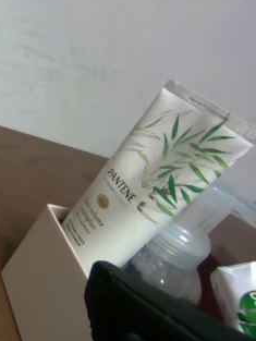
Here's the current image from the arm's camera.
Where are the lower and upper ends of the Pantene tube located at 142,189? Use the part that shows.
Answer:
73,260 and 223,105
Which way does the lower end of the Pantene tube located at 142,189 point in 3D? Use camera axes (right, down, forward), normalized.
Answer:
x=-0.60, y=0.77, z=0.22
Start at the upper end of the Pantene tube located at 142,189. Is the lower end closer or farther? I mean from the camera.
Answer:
farther
